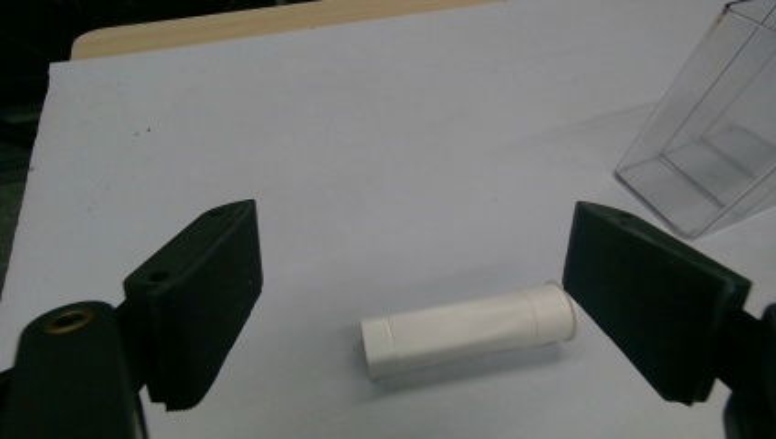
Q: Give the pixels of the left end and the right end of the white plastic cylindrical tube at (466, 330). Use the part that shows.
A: (364, 350) and (574, 309)
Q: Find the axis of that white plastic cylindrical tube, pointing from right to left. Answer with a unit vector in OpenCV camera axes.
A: [-0.98, 0.14, -0.14]
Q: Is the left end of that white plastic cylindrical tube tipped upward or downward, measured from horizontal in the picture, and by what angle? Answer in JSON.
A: {"direction": "down", "degrees": 11}
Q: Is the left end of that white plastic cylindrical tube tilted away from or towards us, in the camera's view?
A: Towards.
